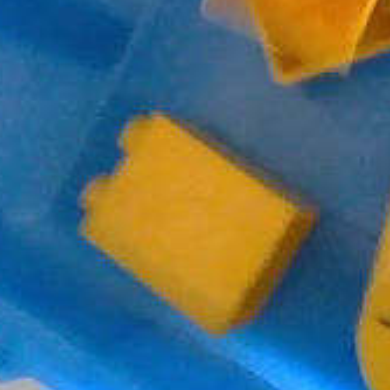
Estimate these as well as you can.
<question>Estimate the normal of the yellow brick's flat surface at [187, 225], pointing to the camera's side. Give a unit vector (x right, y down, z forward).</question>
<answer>x=-0.24, y=-0.04, z=-0.97</answer>
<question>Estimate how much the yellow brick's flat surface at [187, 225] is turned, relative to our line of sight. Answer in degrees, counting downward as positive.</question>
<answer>0</answer>
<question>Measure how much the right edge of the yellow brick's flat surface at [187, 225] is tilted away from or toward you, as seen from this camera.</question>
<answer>15 degrees toward</answer>
